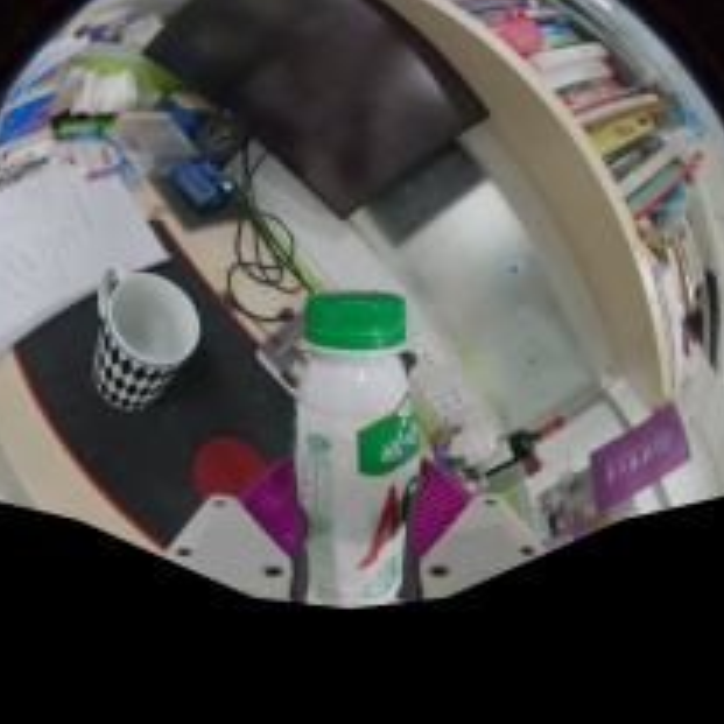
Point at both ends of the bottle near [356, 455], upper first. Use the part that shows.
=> [359, 295] and [352, 606]
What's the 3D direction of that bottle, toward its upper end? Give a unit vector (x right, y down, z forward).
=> [0.02, -0.99, -0.17]
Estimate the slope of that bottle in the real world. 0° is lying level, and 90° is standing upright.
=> 35°
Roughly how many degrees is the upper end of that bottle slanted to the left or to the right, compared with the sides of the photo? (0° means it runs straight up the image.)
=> 1° to the right
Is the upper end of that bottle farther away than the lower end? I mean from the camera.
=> no
